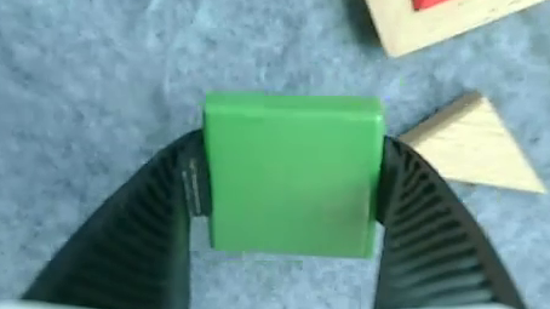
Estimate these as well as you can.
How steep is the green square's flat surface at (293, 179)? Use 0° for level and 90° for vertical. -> 6 deg.
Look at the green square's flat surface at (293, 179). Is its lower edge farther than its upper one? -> Yep.
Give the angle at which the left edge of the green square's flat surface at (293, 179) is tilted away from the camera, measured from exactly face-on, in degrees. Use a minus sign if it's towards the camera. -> 6
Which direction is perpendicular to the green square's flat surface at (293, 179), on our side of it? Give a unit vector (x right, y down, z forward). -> x=-0.12, y=0.54, z=-0.83
